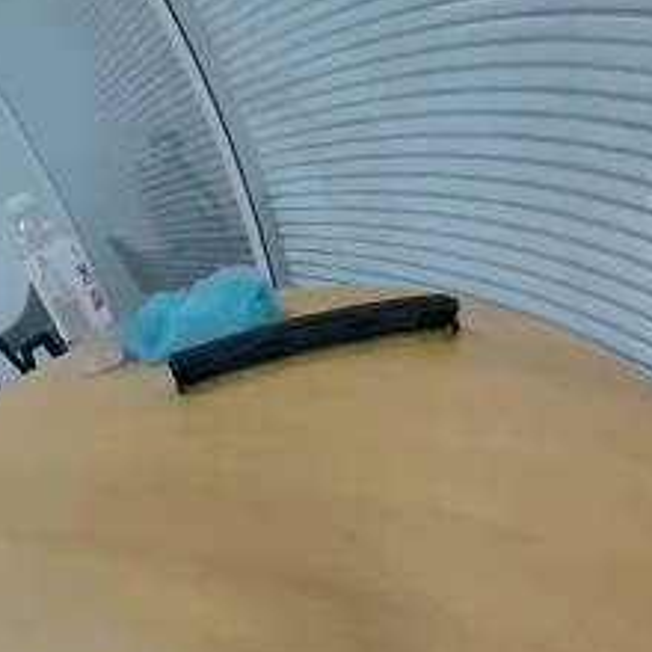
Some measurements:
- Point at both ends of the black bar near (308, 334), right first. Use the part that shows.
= (459, 309) and (170, 372)
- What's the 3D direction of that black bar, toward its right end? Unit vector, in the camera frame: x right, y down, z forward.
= (0.96, -0.21, 0.21)
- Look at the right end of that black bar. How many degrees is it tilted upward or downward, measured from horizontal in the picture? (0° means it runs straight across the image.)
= 12 deg up
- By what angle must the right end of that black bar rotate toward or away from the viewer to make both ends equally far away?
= turn it 11 deg toward the viewer
